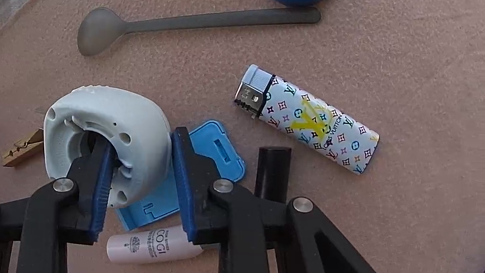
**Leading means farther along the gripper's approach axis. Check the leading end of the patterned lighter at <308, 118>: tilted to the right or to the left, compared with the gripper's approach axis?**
to the left

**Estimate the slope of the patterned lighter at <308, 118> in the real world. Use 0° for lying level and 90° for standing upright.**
0 degrees

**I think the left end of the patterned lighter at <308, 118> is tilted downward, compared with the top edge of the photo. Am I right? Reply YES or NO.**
NO

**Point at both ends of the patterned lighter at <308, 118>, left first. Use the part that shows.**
<241, 80> and <372, 156>

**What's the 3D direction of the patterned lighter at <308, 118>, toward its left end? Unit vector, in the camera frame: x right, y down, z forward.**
(-0.85, -0.52, 0.08)

